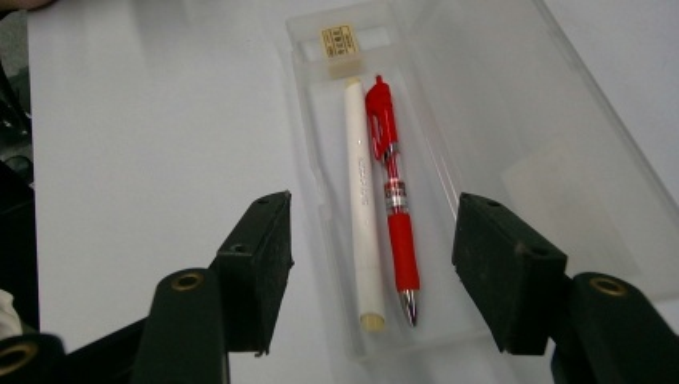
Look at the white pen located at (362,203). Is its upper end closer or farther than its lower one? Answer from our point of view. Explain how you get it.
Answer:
Ends: upper (353,78); lower (372,330)
Axis, lower to upper (right, down, forward): (-0.05, -0.92, 0.39)
Result: farther
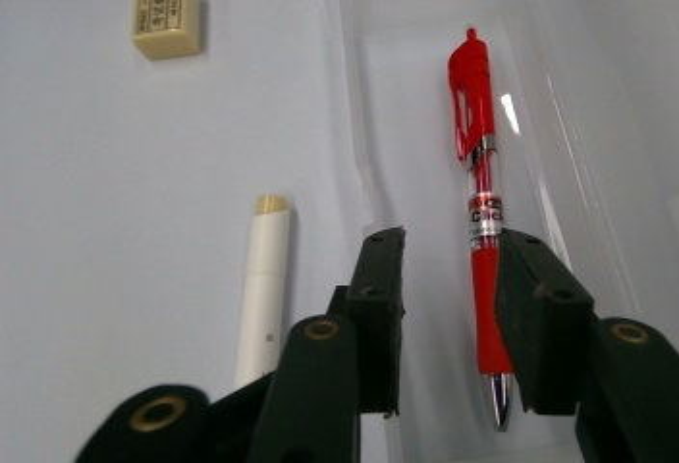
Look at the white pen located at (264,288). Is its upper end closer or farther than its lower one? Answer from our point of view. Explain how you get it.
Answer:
Ends: upper (273,195); lower (254,386)
Axis, lower to upper (right, down, forward): (0.05, -0.96, 0.29)
Result: farther
